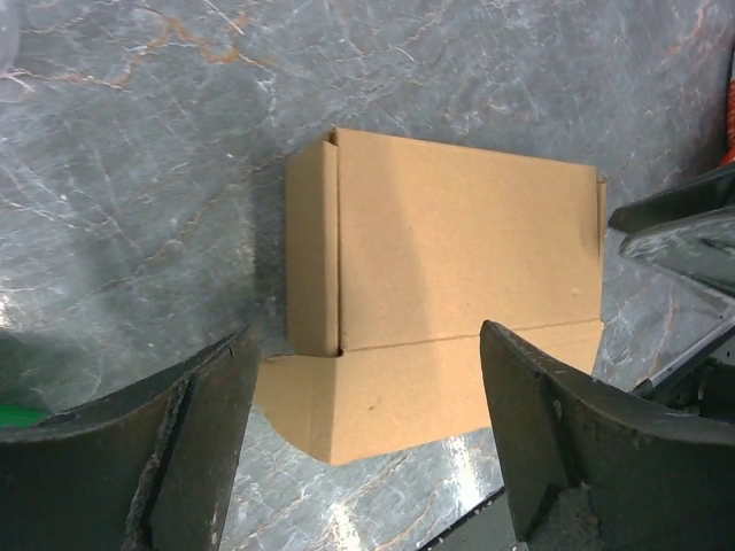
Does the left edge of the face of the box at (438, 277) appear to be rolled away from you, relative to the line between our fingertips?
no
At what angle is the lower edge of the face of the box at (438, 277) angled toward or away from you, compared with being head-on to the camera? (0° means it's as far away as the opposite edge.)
2 degrees away from me
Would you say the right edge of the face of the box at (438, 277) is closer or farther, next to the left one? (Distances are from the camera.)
farther
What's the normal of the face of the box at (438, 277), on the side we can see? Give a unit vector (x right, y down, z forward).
(0.48, 0.02, -0.87)
